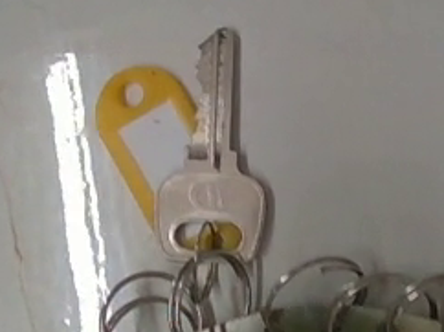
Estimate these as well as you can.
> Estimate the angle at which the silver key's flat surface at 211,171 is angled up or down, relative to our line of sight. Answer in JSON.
{"direction": "up", "degrees": 3}
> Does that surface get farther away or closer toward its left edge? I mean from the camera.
farther away
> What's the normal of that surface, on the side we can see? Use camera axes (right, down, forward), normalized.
[-0.20, -0.06, -0.98]
